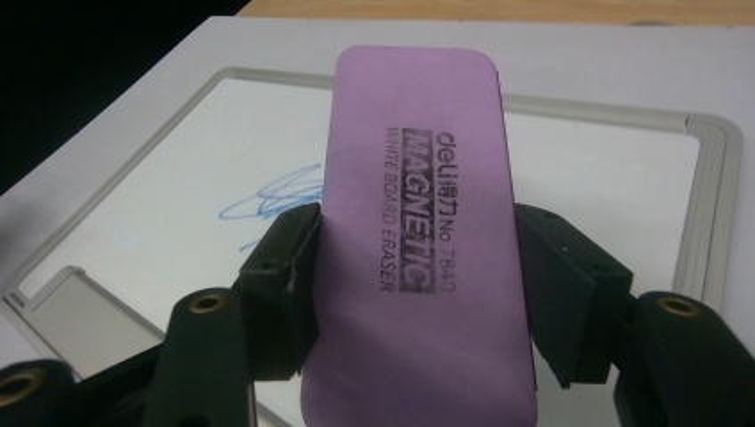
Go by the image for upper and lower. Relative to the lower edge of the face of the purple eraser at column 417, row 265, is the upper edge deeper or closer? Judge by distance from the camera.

deeper

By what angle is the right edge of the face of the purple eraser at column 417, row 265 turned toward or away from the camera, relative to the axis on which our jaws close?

toward by 3 degrees

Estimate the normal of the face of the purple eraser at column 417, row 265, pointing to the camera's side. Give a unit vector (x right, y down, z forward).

(-0.05, -0.35, -0.94)

